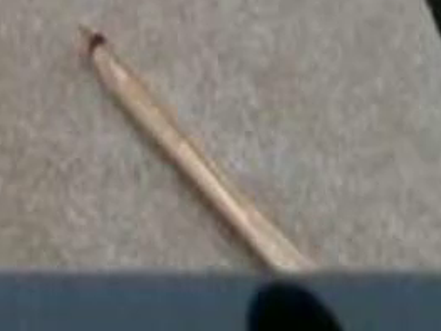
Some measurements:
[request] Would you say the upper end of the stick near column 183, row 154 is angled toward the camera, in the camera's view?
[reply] no
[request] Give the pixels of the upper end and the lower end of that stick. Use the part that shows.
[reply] column 80, row 39 and column 300, row 286
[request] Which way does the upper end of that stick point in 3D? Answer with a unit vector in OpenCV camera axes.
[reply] x=-0.77, y=-0.61, z=0.19
